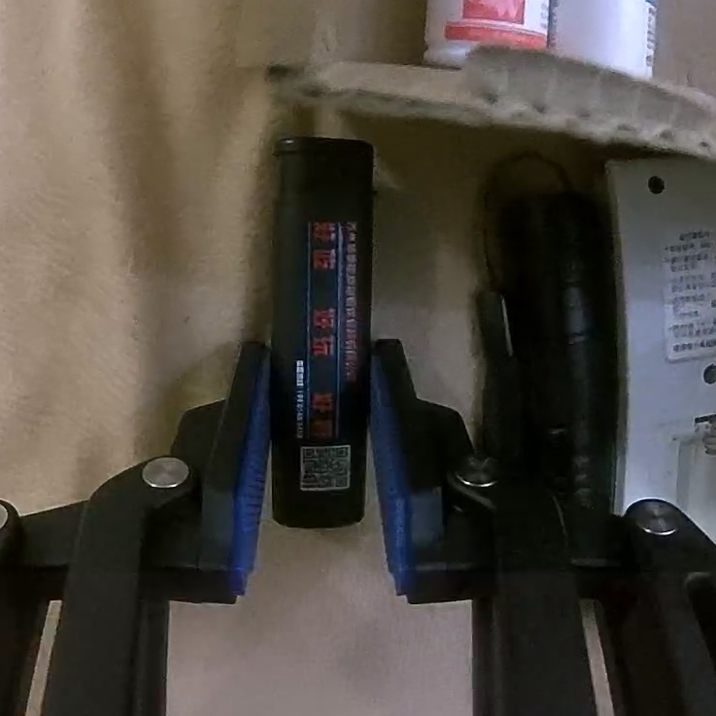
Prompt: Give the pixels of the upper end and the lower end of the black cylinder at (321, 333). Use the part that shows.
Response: (326, 138) and (316, 527)

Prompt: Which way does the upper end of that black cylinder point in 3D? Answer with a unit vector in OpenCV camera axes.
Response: x=0.03, y=-0.98, z=-0.18

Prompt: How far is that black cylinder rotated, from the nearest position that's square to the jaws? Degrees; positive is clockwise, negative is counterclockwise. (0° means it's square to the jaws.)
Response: 1

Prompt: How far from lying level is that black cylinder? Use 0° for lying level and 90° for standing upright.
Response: 1 degree

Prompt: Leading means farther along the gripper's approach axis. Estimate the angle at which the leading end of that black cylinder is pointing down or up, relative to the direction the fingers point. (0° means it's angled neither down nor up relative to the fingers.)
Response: Up by 70 degrees

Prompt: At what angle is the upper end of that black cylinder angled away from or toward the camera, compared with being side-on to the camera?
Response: Toward the camera by 9 degrees

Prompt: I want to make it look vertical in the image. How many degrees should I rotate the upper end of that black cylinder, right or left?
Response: Turn it left by 1 degree

